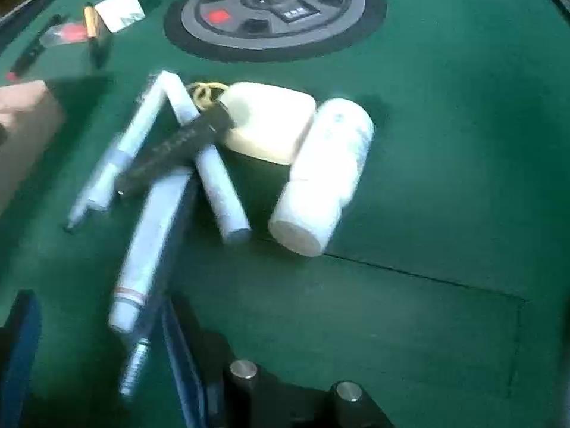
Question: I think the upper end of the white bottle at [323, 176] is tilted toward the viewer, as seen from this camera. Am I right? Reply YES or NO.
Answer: NO

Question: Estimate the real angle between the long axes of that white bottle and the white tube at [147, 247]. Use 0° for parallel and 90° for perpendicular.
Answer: 21 degrees.

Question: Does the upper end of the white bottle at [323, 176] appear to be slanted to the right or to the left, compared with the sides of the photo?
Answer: Right.

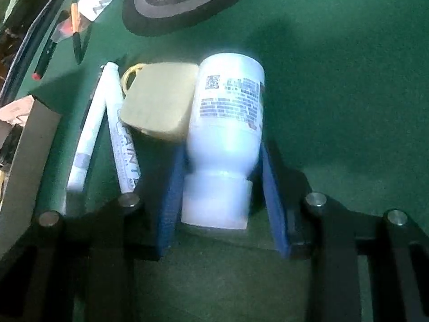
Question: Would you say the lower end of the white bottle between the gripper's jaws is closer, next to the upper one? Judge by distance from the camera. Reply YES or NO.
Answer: YES

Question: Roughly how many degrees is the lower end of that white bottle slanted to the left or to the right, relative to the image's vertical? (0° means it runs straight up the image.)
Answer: Left by 6 degrees.

